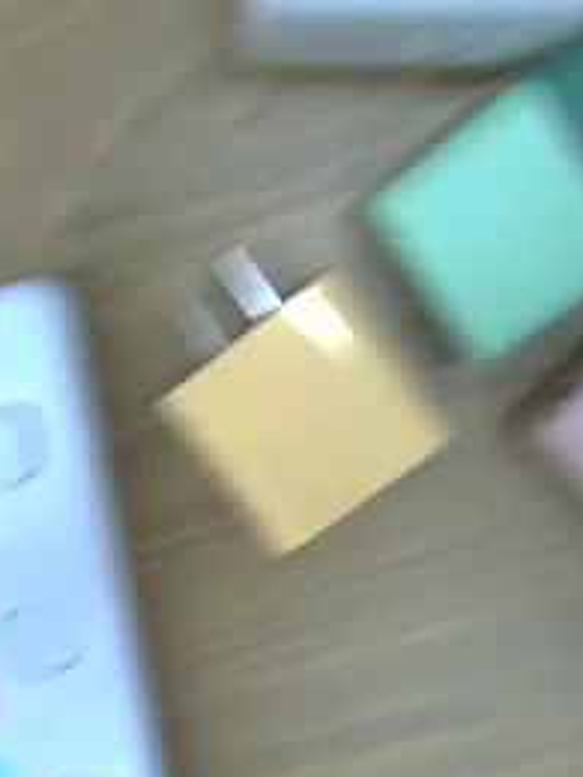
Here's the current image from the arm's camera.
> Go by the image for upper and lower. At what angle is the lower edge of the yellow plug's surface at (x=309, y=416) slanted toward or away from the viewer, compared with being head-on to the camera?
Away by 5 degrees
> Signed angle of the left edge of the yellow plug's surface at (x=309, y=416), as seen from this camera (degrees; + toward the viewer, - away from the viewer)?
6
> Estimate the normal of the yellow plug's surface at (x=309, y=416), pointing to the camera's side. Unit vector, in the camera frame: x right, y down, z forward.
(0.08, 0.06, -0.99)
